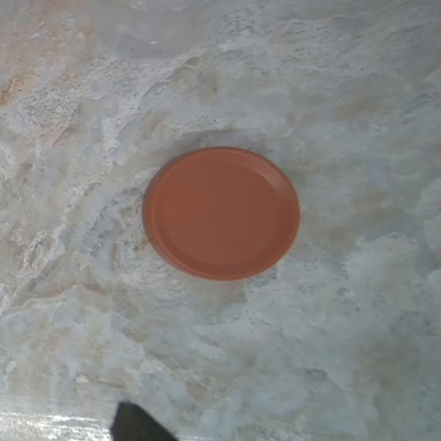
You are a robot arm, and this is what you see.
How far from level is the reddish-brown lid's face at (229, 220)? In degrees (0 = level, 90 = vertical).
4°.

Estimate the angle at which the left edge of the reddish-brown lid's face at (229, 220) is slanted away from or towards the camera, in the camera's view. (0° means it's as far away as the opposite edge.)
18° towards.

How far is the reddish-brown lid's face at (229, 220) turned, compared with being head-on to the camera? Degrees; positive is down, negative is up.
4

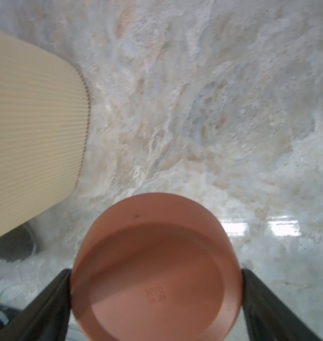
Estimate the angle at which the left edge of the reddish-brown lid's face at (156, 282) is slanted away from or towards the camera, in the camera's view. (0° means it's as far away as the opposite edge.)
2° away.

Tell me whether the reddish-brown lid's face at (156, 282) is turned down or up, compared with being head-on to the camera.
Down.

